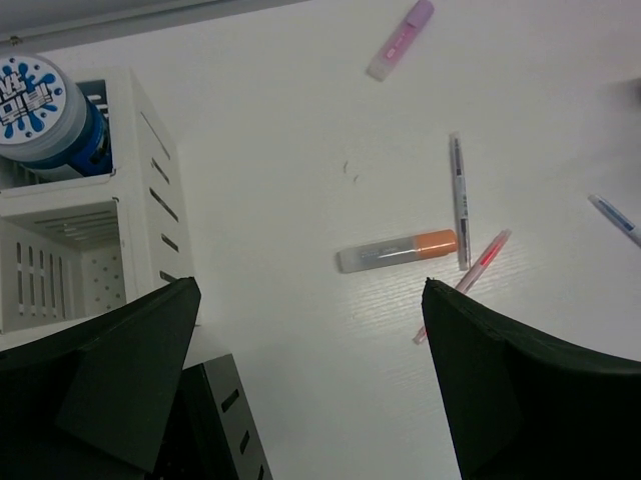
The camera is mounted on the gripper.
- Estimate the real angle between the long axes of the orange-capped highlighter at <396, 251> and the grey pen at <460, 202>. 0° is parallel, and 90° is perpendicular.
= 80 deg
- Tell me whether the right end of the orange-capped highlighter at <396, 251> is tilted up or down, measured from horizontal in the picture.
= Up
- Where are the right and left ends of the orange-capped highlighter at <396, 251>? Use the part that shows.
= <457, 240> and <339, 262>
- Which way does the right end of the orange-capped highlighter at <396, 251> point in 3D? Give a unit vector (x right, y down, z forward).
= x=0.98, y=-0.18, z=0.02
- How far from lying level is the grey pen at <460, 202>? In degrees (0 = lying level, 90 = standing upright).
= 1 deg
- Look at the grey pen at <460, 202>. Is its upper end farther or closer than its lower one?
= Farther
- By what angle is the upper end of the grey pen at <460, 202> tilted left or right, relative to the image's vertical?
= Left by 5 deg
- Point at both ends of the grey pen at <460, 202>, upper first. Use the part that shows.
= <454, 132> and <466, 270>
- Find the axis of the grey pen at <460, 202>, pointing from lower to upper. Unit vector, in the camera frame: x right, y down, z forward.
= x=0.00, y=-0.98, z=0.22
